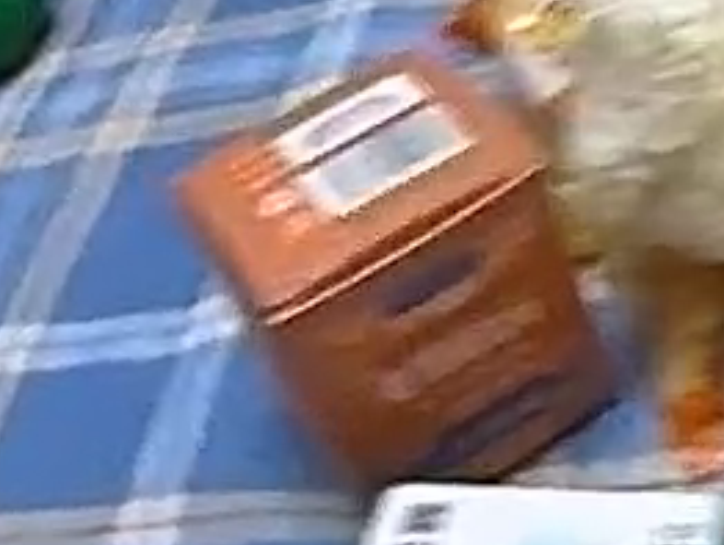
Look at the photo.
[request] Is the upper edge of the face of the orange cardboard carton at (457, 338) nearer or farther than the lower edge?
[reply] nearer
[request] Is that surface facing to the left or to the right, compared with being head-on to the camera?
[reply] right
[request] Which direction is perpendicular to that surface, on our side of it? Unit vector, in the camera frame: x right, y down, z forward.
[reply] (0.39, 0.47, -0.79)
